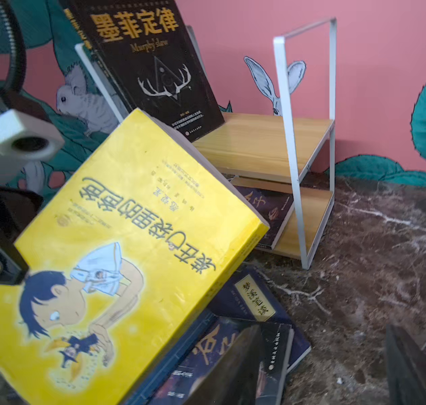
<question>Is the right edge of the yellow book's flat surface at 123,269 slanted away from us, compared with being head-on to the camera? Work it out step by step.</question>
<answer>Normal (right, down, forward): x=-0.41, y=-0.06, z=-0.91
Result: no</answer>
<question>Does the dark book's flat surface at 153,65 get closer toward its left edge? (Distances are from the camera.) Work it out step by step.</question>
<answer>Normal (right, down, forward): x=0.63, y=0.17, z=-0.75
Result: yes</answer>
